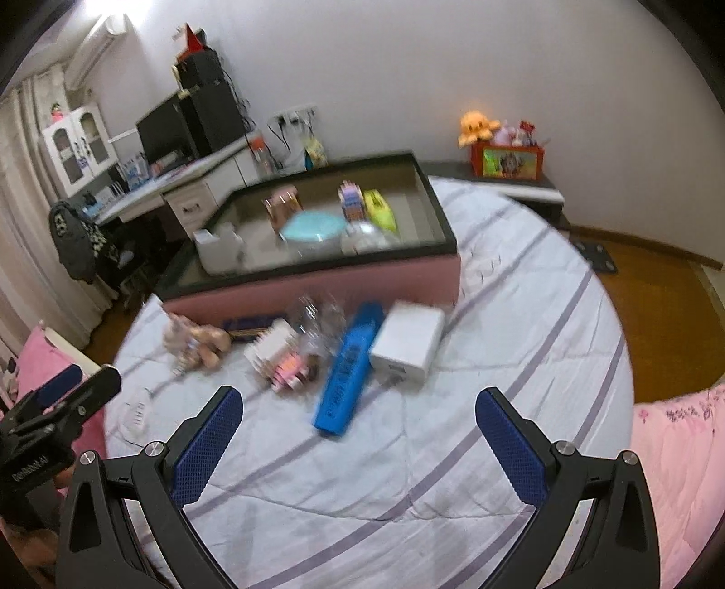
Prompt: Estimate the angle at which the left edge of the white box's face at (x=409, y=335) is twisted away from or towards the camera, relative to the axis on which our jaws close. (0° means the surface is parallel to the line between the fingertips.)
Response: Away by 10°.

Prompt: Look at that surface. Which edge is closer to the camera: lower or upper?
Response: Lower.

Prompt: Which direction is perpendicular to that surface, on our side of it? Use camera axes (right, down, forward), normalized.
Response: [-0.16, -0.70, -0.70]

